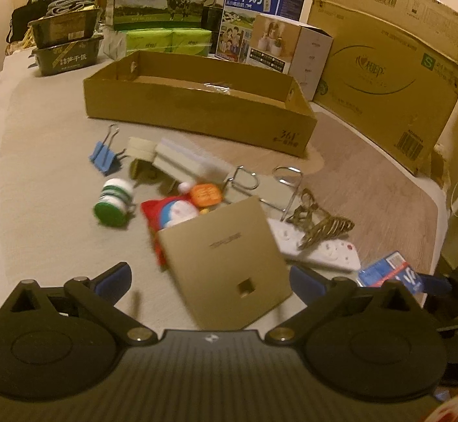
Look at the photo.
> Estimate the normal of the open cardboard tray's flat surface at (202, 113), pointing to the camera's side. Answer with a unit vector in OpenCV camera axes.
[-0.09, 0.74, -0.67]
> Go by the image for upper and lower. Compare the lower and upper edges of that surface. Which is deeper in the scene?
Lower.
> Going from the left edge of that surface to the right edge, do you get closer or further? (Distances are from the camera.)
Closer.
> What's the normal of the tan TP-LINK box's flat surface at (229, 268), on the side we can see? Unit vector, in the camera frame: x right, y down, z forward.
[0.44, -0.23, -0.87]
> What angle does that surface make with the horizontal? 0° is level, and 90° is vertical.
29°.
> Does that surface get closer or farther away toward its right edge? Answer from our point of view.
Farther away.
